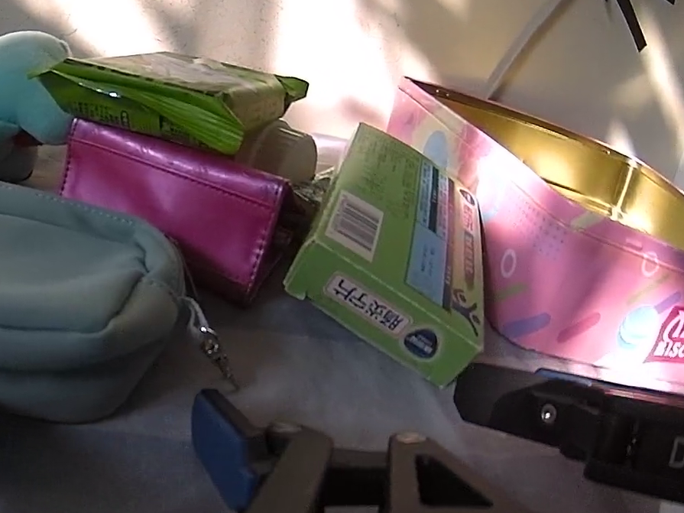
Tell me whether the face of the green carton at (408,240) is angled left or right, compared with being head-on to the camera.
Right

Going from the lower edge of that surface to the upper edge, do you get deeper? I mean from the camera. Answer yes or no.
Yes

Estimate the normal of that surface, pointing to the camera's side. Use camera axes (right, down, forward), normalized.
[0.48, -0.67, -0.56]

